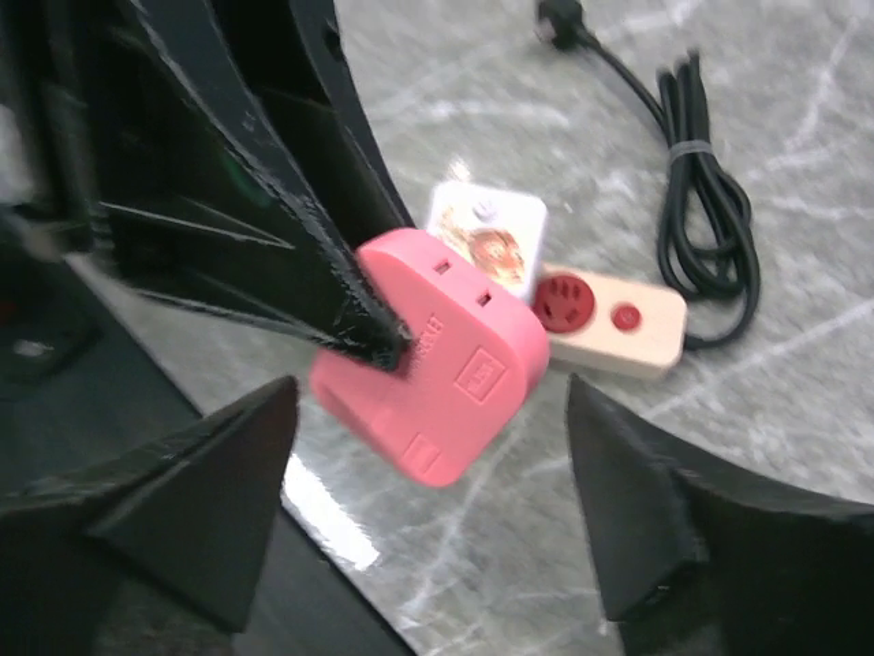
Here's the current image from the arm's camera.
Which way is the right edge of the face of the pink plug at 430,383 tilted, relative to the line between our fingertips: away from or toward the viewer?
Toward the viewer.

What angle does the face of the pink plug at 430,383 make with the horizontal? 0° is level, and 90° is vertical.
51°.

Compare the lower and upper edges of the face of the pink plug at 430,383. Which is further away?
The lower edge.

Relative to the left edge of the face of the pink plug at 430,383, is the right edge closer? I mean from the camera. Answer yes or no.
Yes.

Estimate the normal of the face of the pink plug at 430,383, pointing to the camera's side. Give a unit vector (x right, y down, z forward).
(-0.49, 0.41, -0.77)

